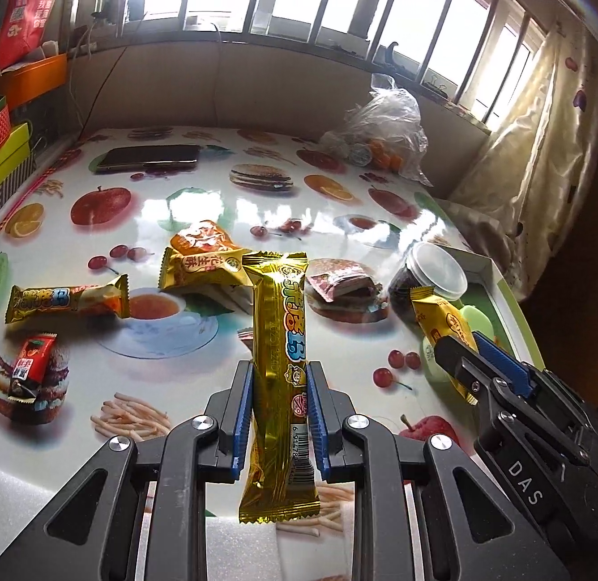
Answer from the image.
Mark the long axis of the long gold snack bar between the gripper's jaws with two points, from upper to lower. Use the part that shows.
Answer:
x=280, y=252 and x=278, y=523
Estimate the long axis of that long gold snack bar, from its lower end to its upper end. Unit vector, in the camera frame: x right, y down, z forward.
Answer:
(-0.03, -0.90, 0.43)
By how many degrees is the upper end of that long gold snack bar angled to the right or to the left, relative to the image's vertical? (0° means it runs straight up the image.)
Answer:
0 degrees.
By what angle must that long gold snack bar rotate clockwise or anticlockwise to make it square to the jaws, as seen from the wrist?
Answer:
Turn it anticlockwise by 1 degree.
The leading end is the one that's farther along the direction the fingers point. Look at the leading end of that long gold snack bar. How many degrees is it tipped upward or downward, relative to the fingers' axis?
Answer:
Upward by 51 degrees.
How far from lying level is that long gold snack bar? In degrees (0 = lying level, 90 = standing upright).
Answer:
13 degrees.
